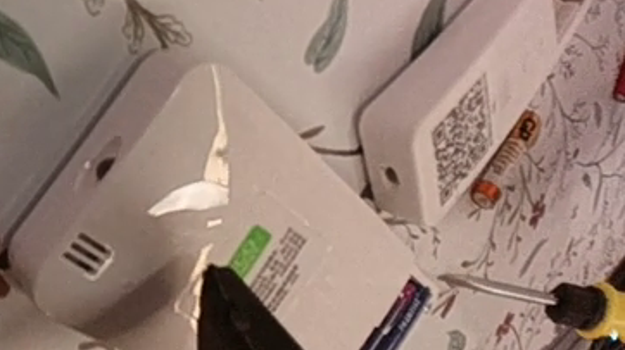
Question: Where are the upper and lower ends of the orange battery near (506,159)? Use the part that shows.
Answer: (536,114) and (474,202)

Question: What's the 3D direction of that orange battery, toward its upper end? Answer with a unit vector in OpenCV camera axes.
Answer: (0.68, -0.64, 0.35)

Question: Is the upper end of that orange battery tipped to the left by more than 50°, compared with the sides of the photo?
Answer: no

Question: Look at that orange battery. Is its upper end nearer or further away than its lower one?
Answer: further away

